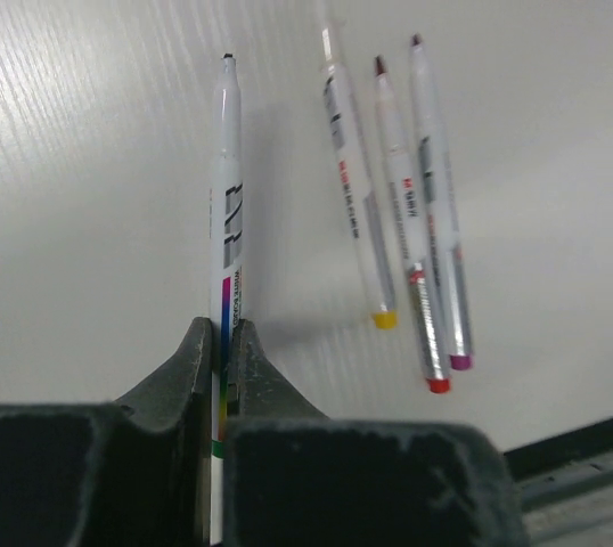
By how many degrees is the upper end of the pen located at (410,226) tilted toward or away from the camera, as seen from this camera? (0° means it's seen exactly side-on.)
toward by 10 degrees
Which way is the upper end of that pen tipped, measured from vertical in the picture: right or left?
left
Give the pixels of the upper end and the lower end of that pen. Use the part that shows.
(377,57) and (442,392)
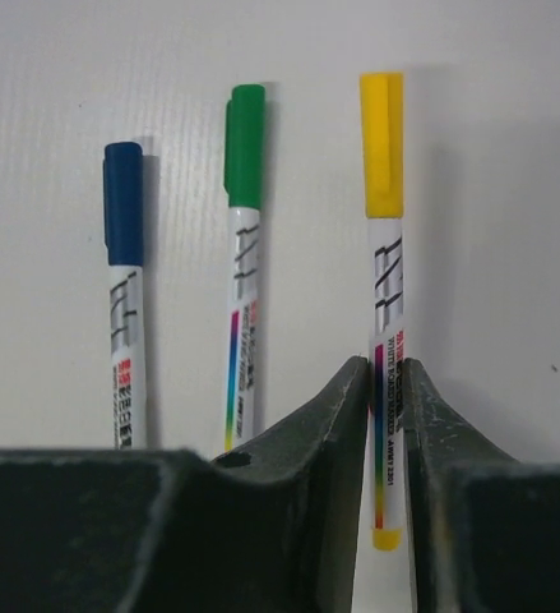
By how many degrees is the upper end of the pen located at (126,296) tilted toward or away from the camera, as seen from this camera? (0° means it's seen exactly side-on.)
away by 2 degrees
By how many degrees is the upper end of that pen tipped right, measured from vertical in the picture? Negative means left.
-2
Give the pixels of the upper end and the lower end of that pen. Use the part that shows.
(121,141) and (133,449)
